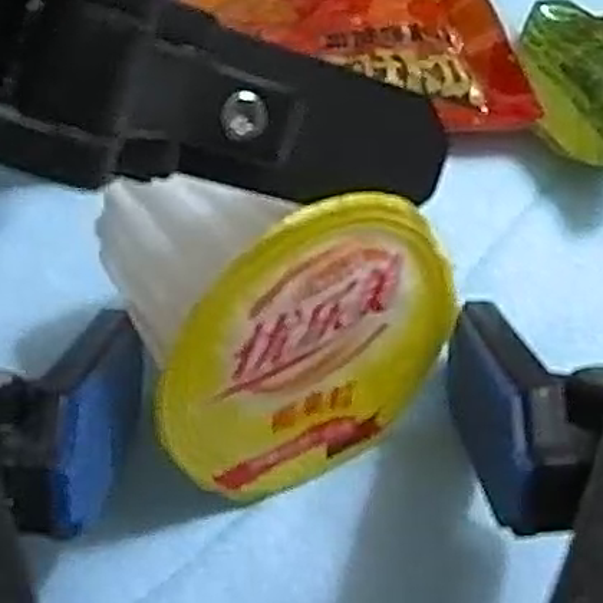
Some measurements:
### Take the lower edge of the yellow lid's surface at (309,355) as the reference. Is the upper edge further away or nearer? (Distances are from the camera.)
Nearer

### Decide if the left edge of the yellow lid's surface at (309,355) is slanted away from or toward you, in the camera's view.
Toward

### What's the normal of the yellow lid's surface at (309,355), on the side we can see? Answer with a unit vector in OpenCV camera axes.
x=0.49, y=0.60, z=-0.64

